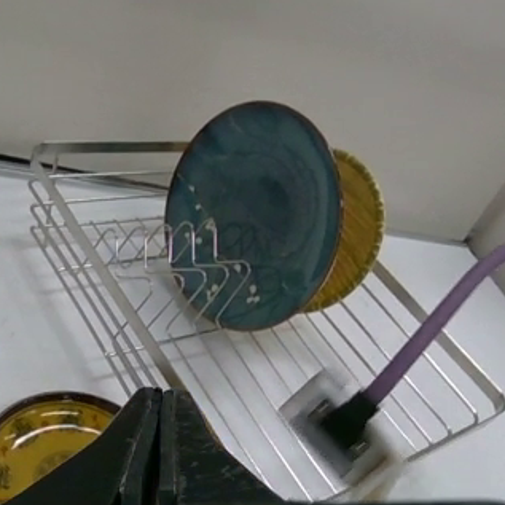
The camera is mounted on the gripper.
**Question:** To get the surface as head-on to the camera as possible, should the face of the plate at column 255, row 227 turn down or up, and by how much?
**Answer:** Turn it up by 1°

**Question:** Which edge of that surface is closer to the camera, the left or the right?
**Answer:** The right edge

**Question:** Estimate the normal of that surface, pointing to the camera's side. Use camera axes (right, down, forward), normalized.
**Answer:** [-0.64, 0.04, -0.76]

